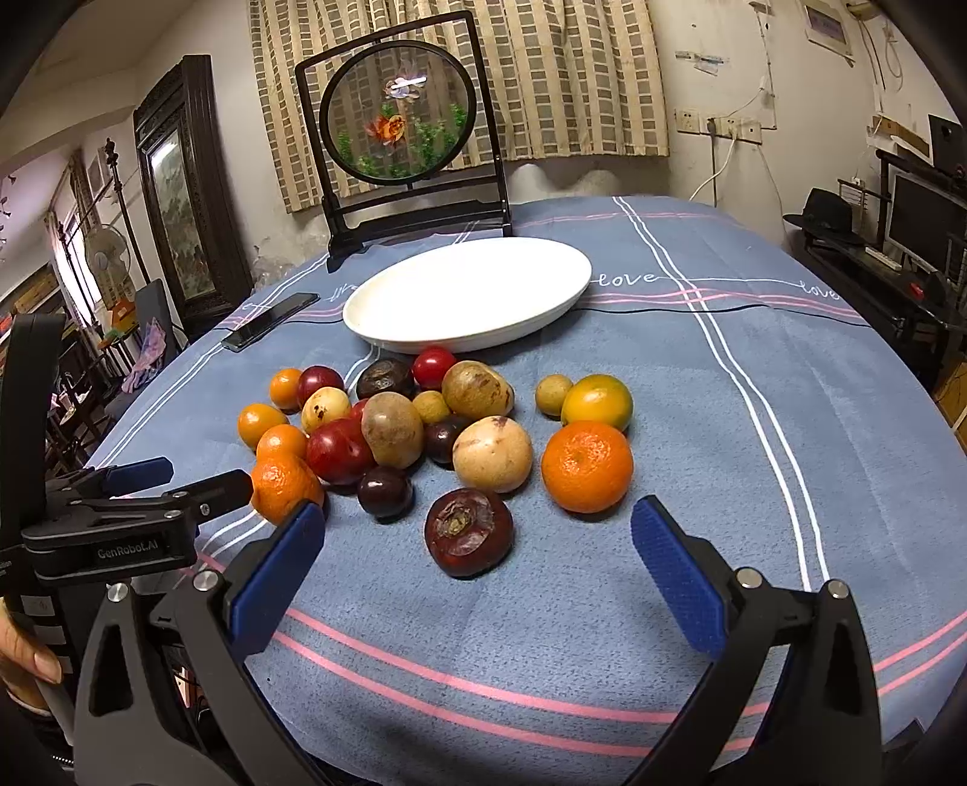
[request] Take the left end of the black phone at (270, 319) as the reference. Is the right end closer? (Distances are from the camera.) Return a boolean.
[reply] False
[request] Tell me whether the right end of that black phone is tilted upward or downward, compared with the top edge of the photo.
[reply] Up
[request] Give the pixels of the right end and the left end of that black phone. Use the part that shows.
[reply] (316, 290) and (224, 349)
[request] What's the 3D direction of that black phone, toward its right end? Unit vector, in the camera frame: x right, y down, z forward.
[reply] (0.54, -0.58, 0.61)
